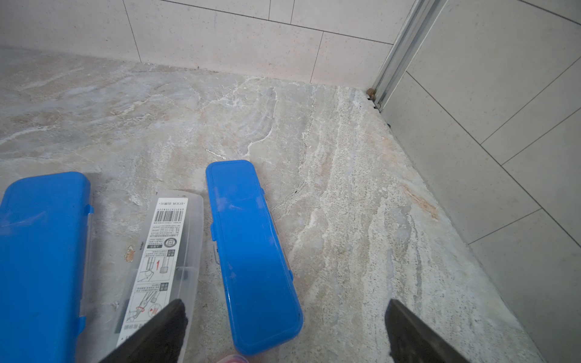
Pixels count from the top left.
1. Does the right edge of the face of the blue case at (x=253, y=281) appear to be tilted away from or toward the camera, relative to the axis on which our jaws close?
Away from the camera
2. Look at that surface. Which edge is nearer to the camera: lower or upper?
The lower edge
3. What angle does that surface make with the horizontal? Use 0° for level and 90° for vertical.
1 degree
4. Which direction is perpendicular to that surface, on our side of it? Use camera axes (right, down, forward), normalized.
x=0.19, y=-0.66, z=-0.73
